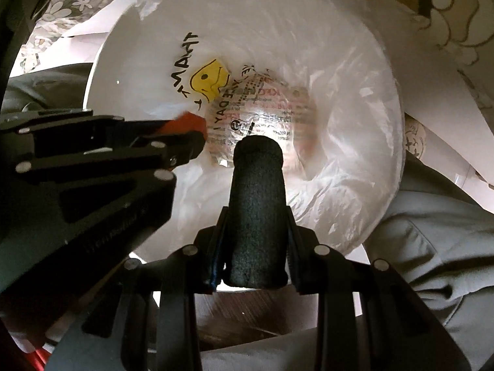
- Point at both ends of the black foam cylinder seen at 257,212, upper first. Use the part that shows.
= 261,135 and 253,288
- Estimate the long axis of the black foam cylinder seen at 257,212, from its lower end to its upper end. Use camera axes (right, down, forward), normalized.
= x=0.08, y=-0.88, z=0.48
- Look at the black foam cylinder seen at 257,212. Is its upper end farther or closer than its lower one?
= farther
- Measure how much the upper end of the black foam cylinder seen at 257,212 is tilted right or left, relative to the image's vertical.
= right by 3°
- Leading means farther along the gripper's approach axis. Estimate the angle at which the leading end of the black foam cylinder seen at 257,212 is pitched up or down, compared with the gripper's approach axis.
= up by 40°
